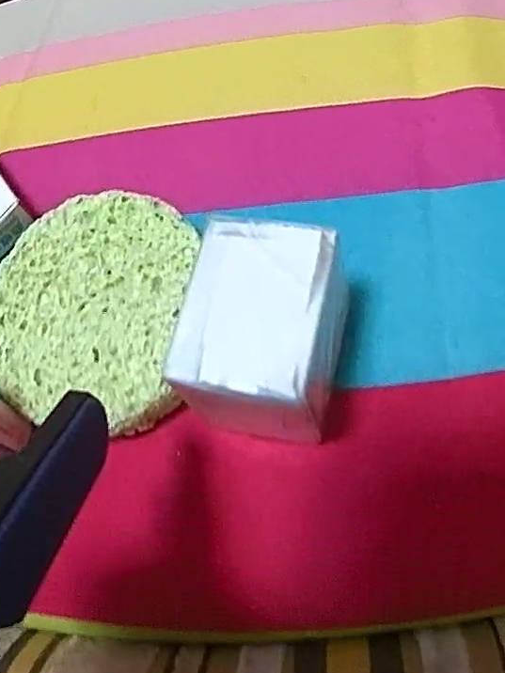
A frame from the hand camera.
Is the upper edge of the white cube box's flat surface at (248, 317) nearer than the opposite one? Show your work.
Normal (right, down, forward): x=-0.20, y=-0.34, z=-0.92
Result: no

